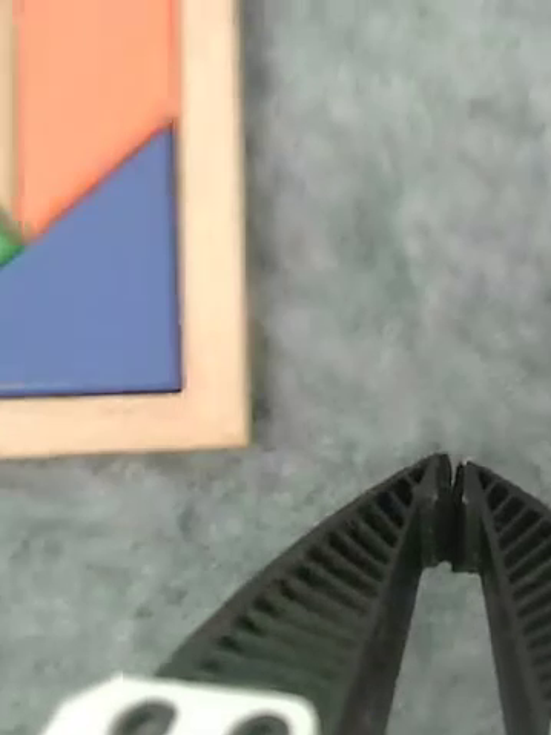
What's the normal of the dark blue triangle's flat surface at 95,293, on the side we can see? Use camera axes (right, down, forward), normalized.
[-0.08, -0.12, -0.99]
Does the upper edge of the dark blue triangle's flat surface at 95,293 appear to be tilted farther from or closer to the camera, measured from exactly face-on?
Farther from the camera.
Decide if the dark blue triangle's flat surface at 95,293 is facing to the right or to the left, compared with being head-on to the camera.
To the left.
